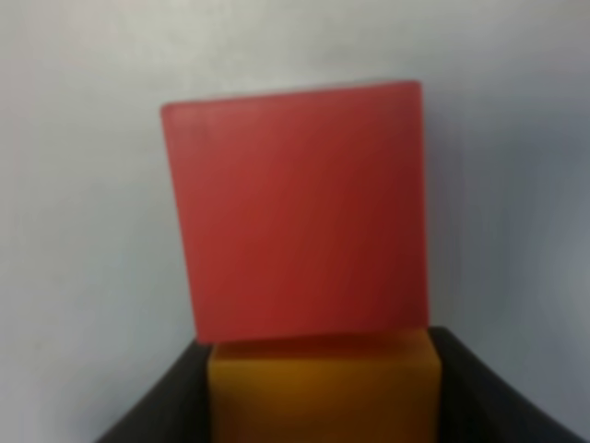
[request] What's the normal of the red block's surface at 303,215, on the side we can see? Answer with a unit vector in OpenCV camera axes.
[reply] (0.04, 0.19, -0.98)
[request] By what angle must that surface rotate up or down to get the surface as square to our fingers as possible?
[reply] turn it down by 11°
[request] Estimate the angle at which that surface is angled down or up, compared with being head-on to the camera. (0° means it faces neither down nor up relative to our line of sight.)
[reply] down by 11°
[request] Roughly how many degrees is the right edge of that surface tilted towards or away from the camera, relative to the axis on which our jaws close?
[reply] away by 1°
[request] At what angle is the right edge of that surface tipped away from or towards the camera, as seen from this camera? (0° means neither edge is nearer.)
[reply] away by 3°
